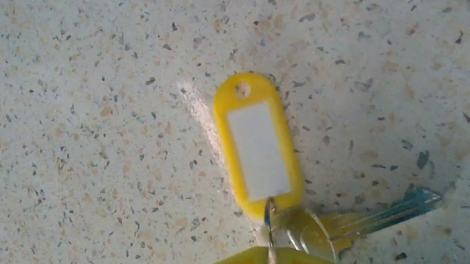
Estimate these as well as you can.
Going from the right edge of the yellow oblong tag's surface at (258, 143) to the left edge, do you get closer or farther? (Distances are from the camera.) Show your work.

Normal (right, down, forward): (-0.43, 0.03, -0.90)
Result: farther

